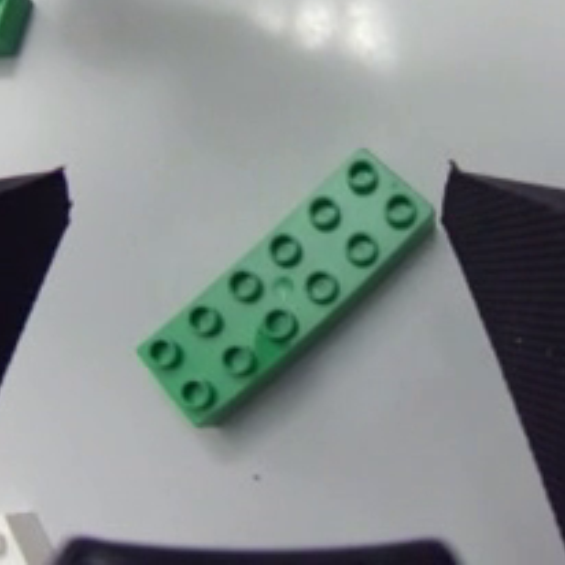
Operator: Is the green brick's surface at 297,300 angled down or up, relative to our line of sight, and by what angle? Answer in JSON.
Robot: {"direction": "up", "degrees": 8}
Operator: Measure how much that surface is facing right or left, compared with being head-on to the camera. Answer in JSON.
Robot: {"direction": "left", "degrees": 10}
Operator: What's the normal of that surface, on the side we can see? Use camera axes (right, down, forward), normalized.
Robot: (-0.19, -0.17, -0.97)
